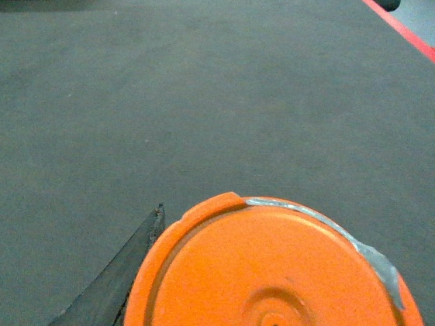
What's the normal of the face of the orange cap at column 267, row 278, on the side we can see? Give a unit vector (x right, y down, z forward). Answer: x=0.06, y=-0.38, z=-0.92
